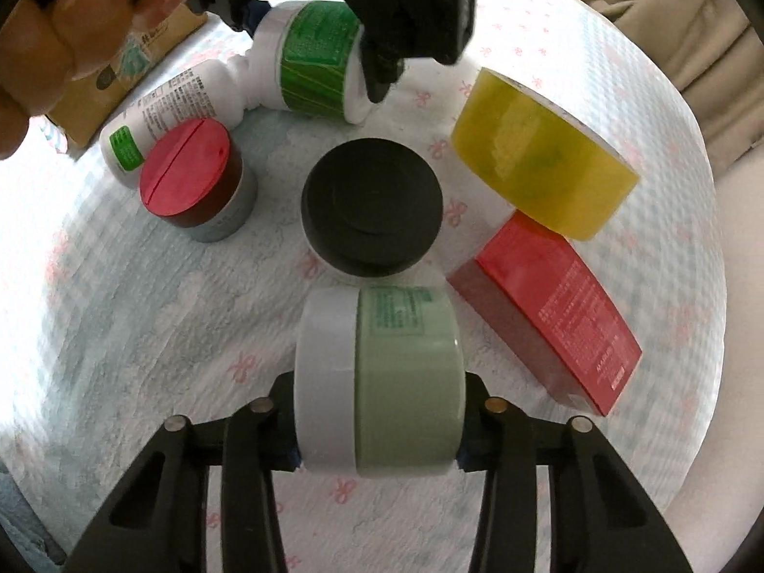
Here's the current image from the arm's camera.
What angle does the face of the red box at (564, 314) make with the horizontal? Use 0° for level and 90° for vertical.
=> 2 deg
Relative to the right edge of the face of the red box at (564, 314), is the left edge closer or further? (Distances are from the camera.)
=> closer
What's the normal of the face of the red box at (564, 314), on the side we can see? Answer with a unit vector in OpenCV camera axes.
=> (0.09, -0.18, -0.98)
